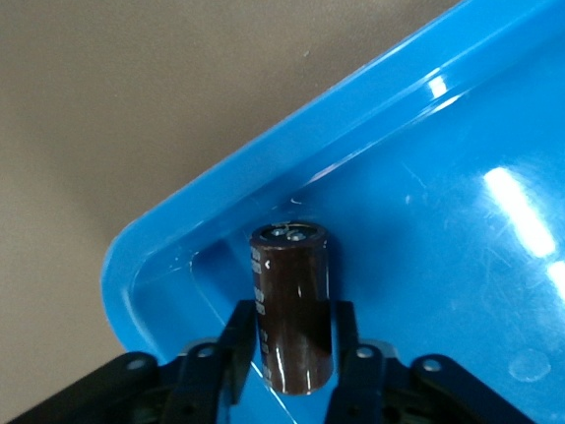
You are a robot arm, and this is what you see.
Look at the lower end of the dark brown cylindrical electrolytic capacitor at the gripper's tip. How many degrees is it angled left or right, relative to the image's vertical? Right by 5 degrees
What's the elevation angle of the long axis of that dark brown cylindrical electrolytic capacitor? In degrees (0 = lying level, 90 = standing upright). 1 degree
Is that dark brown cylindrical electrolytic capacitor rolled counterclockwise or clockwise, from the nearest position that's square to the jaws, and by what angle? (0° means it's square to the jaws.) Counterclockwise by 3 degrees
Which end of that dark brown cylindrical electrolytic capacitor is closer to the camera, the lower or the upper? Upper
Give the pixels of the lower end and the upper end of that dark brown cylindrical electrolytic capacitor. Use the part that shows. (301, 395) and (286, 222)
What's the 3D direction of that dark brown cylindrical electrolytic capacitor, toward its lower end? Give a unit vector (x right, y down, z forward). (0.08, 0.97, 0.23)
